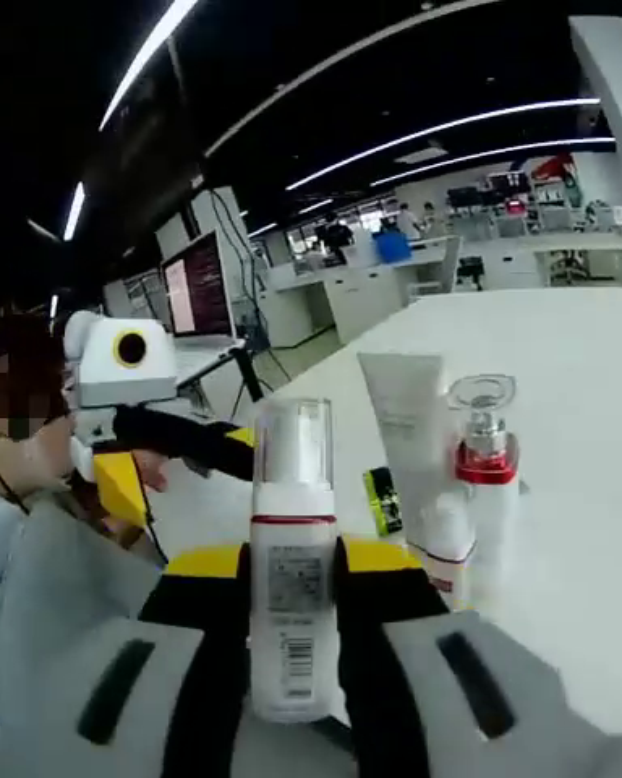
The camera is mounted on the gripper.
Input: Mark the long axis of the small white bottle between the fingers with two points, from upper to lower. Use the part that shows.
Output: [291, 401] and [298, 722]
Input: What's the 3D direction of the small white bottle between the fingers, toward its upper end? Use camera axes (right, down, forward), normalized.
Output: (-0.04, -0.93, 0.37)
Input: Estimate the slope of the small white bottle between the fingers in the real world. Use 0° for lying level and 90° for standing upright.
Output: 45°.
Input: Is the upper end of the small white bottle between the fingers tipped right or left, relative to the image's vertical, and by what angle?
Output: 1° left.
